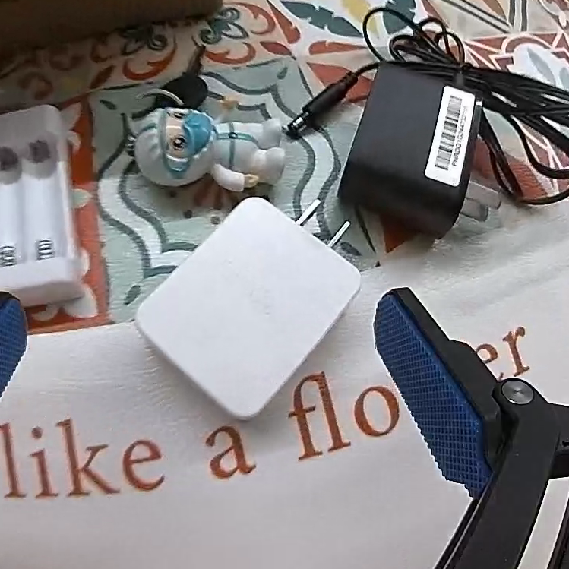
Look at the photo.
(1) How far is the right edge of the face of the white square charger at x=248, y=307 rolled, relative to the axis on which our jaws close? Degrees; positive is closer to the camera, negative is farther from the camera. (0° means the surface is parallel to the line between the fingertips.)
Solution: 4
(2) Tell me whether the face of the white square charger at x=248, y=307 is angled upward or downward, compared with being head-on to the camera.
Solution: Up.
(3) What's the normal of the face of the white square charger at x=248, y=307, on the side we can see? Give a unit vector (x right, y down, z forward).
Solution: [0.10, -0.30, -0.95]
